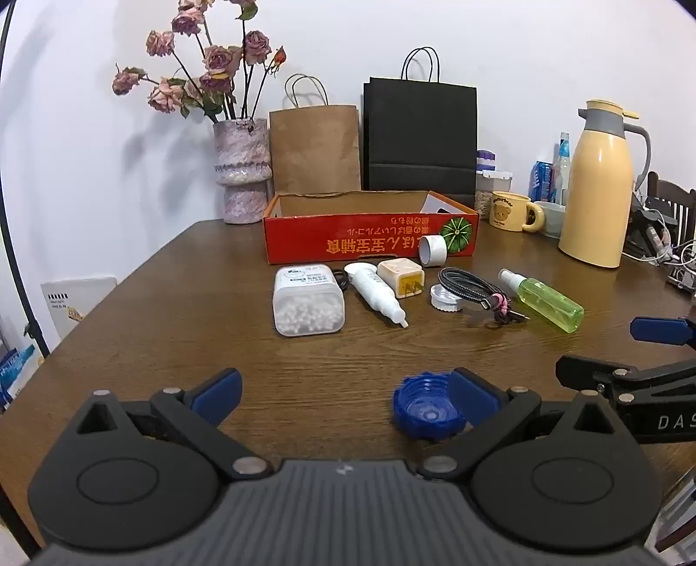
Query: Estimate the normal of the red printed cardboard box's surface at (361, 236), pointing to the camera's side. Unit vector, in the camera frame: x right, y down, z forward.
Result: [0.13, 0.45, -0.88]
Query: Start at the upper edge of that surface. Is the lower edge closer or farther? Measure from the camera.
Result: Farther
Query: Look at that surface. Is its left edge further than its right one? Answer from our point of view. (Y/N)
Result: N
